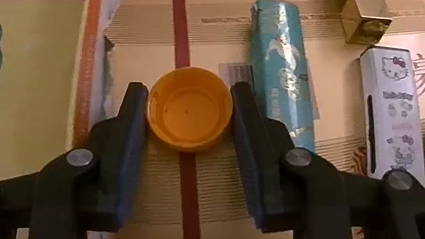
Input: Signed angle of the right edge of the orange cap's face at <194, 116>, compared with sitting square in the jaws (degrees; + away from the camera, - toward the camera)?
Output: -8
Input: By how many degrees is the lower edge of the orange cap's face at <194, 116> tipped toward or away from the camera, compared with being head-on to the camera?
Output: toward by 2°
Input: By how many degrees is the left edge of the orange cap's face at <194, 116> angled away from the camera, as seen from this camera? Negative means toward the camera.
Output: 6
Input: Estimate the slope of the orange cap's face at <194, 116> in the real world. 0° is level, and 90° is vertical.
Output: 20°
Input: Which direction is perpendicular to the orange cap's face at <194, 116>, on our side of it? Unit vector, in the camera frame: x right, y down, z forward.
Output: x=-0.06, y=-0.02, z=-1.00
